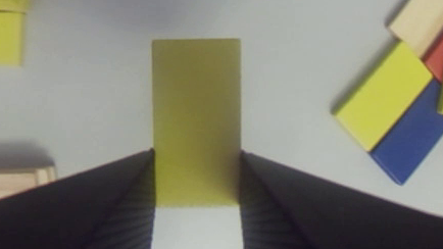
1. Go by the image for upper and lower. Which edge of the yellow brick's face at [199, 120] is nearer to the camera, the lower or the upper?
the upper edge
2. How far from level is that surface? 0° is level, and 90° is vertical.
6 degrees
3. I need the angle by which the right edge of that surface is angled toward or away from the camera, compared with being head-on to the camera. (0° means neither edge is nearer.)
1 degree away from the camera
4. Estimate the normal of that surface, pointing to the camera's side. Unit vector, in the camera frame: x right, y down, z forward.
[0.07, 0.19, -0.98]
